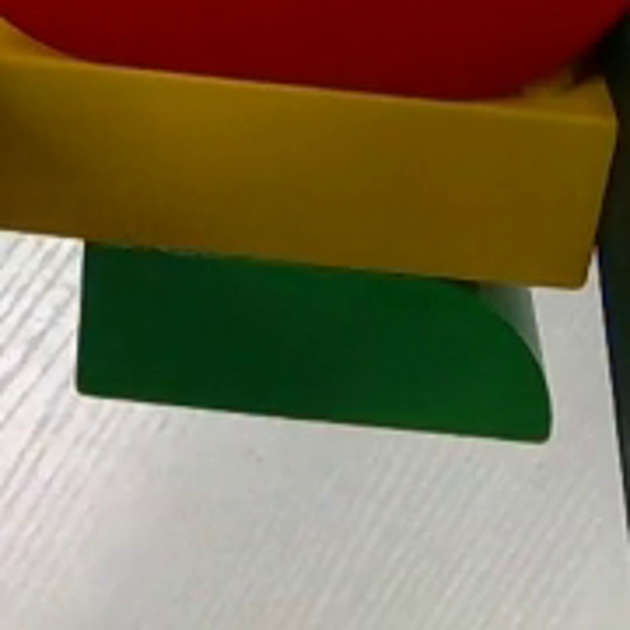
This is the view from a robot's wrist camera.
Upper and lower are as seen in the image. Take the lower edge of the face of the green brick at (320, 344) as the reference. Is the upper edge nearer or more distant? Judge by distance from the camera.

Nearer.

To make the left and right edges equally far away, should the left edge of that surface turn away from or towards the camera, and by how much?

Turn it 5 degrees towards the camera.

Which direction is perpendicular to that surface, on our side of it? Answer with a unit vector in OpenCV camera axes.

[-0.07, 0.57, -0.82]

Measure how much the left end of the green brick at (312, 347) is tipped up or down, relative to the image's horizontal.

6 degrees up.

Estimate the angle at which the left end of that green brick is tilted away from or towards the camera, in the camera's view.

1 degree away.

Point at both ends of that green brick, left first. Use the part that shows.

(74, 322) and (552, 370)

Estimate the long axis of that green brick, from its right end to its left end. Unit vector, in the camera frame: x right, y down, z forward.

[-1.00, -0.09, 0.02]

